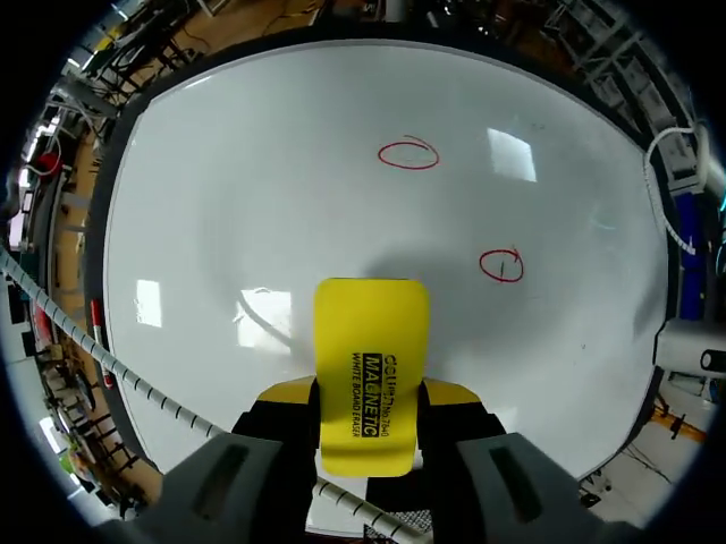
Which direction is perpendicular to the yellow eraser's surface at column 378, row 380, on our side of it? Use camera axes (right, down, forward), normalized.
(-0.01, -0.08, -1.00)
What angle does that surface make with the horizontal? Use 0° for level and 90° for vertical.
4°
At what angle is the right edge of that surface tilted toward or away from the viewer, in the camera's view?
away from the viewer by 3°
